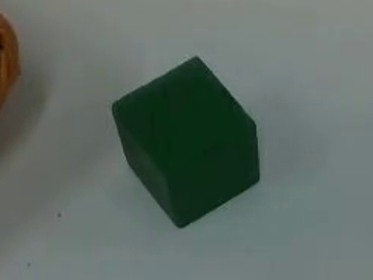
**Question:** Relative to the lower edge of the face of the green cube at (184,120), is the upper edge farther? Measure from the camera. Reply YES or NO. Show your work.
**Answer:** Normal (right, down, forward): [-0.12, -0.56, -0.82]
Result: YES

